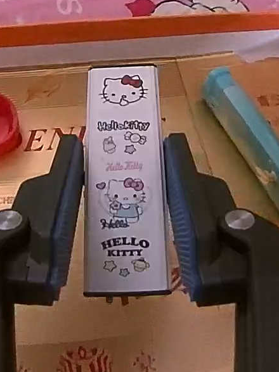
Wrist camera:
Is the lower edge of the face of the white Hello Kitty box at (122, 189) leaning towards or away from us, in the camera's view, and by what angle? 14 degrees towards
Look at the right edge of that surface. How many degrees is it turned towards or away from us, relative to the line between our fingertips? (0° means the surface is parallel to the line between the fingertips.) 0 degrees
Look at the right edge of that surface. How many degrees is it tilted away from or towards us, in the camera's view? 1 degree away
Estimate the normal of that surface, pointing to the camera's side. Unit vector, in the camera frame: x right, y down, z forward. x=0.05, y=-0.26, z=-0.96
